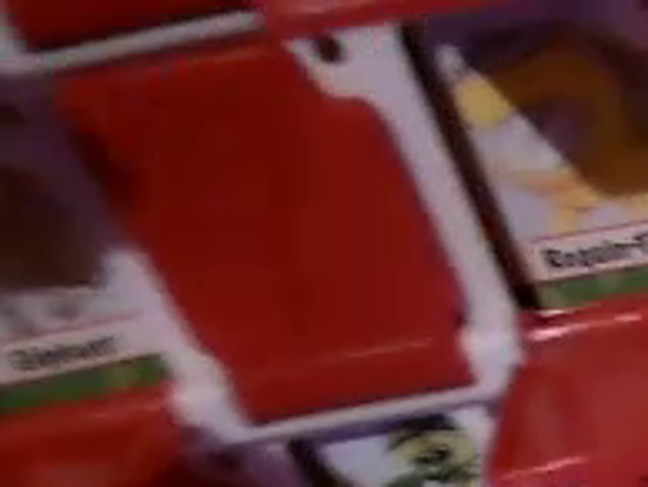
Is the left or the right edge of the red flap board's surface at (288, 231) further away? Left.
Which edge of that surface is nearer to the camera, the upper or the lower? Upper.
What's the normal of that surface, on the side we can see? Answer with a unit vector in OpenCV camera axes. x=-0.22, y=0.34, z=-0.91
